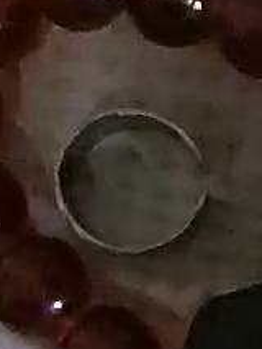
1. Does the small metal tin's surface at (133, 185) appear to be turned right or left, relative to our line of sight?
left
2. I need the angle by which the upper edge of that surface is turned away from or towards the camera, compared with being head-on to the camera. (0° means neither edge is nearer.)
away from the camera by 8°
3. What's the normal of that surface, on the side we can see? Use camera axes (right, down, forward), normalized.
(-0.30, -0.14, -0.94)
